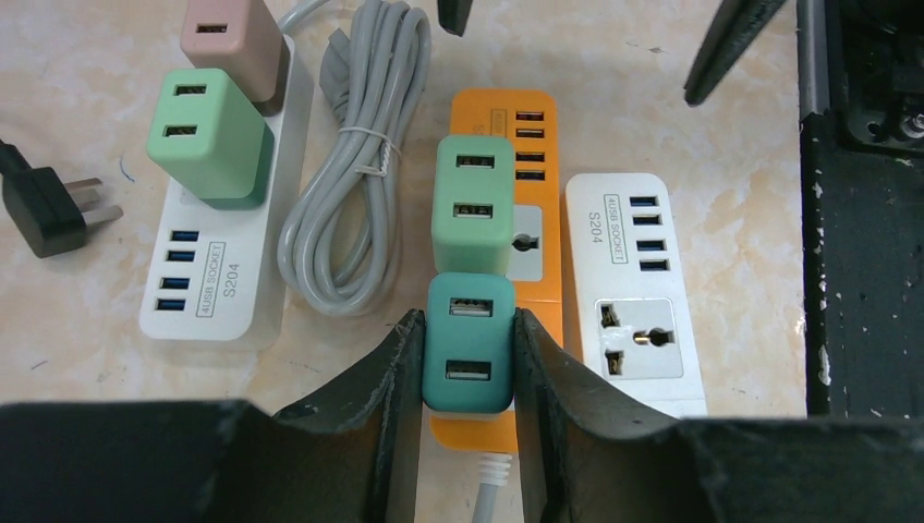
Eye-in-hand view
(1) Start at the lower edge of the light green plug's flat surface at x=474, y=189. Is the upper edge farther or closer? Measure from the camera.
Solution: farther
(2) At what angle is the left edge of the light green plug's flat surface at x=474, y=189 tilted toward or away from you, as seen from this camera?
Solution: 3° toward
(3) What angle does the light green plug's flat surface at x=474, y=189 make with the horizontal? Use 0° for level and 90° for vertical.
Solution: 3°
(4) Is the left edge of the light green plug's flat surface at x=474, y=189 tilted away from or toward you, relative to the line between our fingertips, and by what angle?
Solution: 2° toward
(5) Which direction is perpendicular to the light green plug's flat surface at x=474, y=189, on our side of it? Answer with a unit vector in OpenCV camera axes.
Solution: [0.02, -0.34, -0.94]
